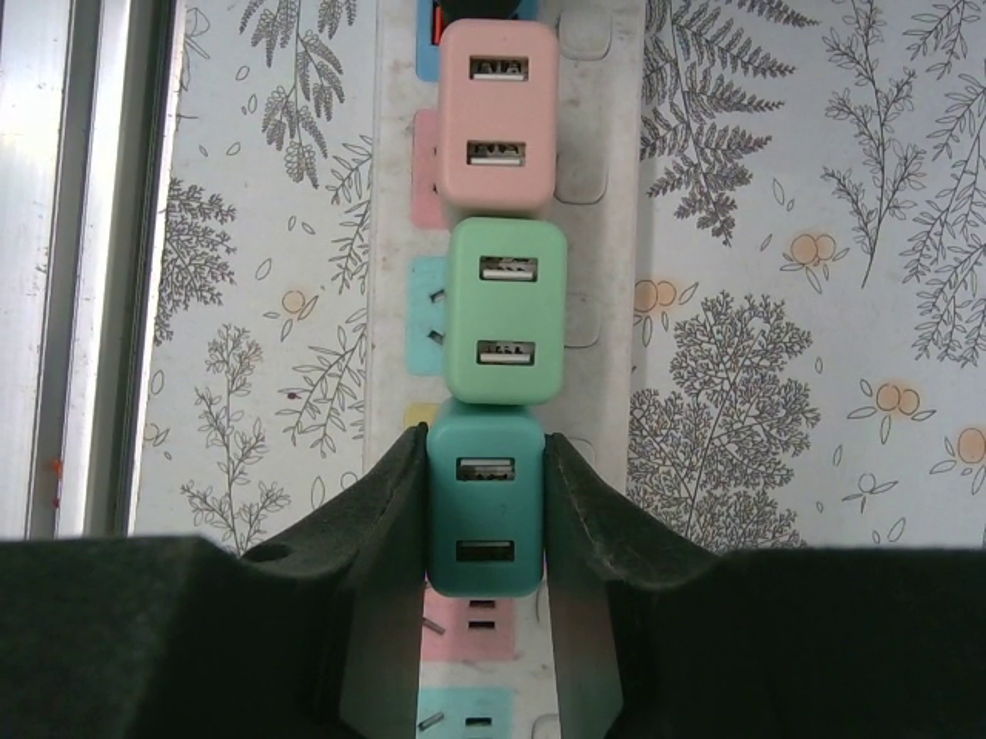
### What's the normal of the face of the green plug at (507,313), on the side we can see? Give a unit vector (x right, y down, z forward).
x=0.05, y=0.03, z=-1.00

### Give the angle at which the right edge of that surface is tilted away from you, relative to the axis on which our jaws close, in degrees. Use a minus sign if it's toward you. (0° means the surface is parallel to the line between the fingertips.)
3

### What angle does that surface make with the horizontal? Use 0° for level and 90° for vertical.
1 degree

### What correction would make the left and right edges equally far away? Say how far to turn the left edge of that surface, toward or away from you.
turn it 4 degrees away from me

